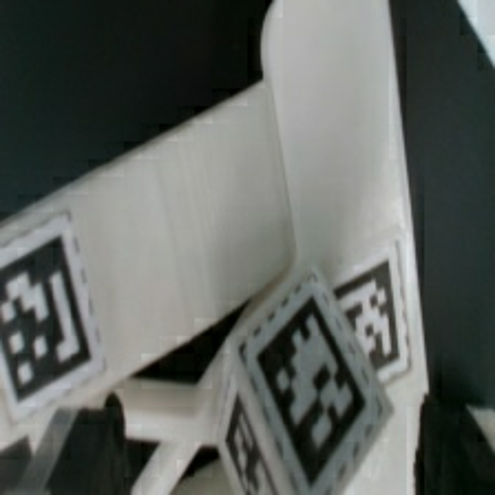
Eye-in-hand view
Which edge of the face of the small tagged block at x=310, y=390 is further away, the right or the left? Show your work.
Normal (right, down, forward): (0.15, -0.56, -0.82)
Result: right
